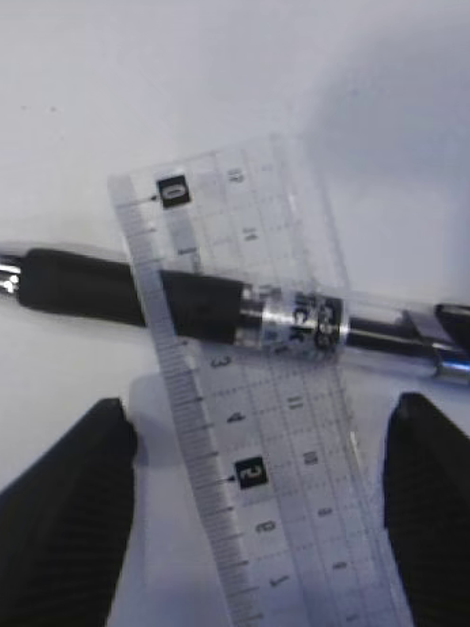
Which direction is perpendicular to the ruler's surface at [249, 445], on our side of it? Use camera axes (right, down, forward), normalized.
(-0.02, 0.06, -1.00)

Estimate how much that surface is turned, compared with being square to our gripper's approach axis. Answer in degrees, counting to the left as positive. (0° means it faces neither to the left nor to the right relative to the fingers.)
0

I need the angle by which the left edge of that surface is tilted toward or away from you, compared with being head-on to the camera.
0°.

